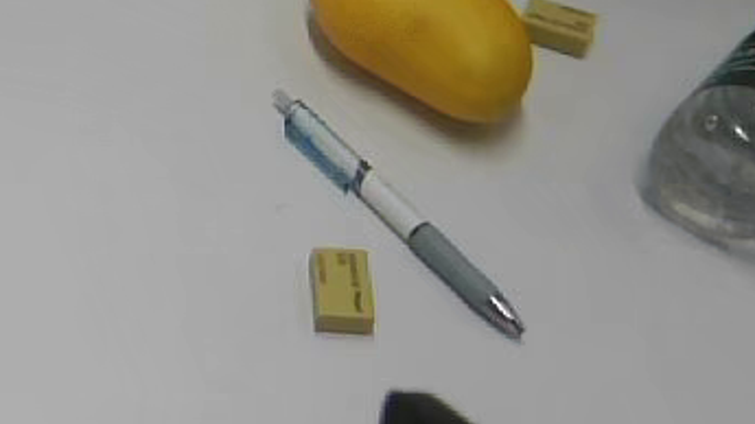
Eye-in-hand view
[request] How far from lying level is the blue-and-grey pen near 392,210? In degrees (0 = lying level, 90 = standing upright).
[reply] 0°
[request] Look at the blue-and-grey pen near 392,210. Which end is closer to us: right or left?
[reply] the right end
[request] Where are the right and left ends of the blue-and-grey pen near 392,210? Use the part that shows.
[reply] 525,332 and 270,97
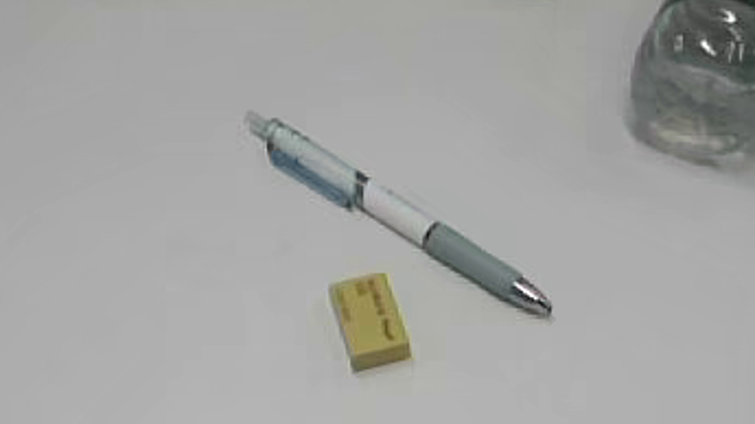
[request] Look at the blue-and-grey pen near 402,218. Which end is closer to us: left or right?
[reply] the right end
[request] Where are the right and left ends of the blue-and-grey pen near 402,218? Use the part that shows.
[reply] 552,309 and 243,123
